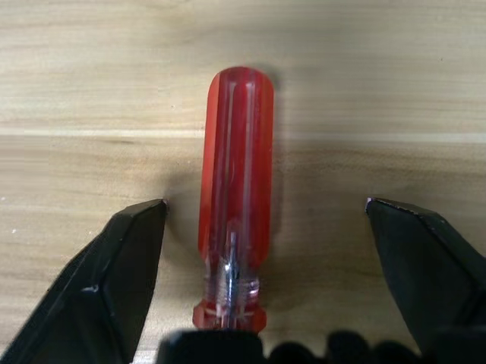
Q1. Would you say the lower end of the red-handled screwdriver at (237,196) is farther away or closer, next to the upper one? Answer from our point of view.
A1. Closer.

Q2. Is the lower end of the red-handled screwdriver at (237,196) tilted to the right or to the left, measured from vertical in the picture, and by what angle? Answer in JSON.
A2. {"direction": "left", "degrees": 2}

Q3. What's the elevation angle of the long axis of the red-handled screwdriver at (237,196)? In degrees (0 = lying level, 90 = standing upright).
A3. 1 degree.

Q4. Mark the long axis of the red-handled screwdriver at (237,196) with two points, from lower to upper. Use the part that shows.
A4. (232,331) and (243,66)

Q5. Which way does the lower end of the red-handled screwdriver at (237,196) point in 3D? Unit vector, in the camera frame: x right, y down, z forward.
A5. (-0.04, 0.98, -0.20)

